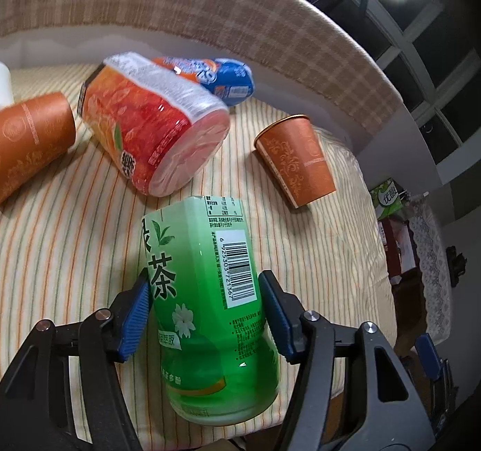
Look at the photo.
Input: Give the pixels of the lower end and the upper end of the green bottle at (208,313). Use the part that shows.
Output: (231,424) and (188,197)
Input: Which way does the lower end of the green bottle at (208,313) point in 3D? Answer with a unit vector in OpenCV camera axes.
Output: (0.21, 0.95, -0.21)
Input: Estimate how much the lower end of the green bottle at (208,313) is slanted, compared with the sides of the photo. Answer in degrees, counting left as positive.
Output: -11
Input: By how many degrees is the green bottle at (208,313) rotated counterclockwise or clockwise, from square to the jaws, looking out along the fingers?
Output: 12 degrees counterclockwise.
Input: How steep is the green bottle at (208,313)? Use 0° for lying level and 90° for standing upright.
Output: 5 degrees.
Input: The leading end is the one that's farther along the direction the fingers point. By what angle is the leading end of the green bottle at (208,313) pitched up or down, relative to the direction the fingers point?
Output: 59 degrees up.
